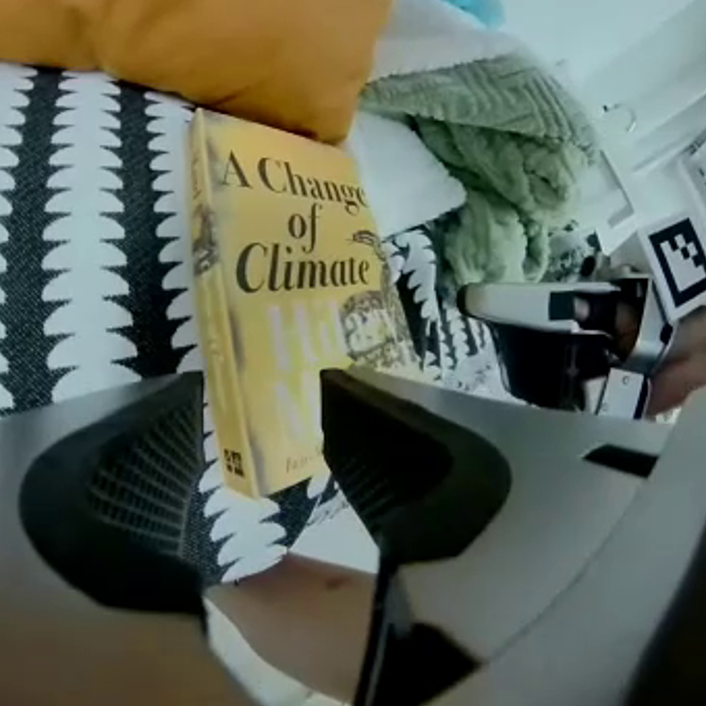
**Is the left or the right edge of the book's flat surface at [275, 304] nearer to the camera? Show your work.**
Normal (right, down, forward): x=0.73, y=-0.09, z=-0.68
Result: The left edge.

